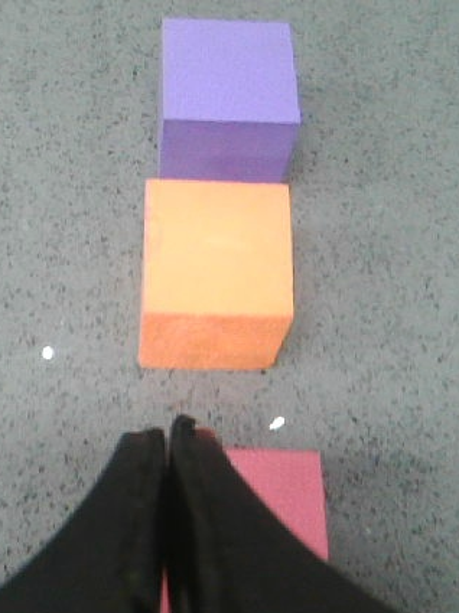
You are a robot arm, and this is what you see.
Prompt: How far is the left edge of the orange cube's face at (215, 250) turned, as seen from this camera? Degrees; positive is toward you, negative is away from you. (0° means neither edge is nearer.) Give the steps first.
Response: Normal (right, down, forward): (0.12, -0.44, -0.89)
Result: 7

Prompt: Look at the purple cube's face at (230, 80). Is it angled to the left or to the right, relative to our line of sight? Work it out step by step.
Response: Normal (right, down, forward): (0.12, -0.44, -0.89)
Result: To the right

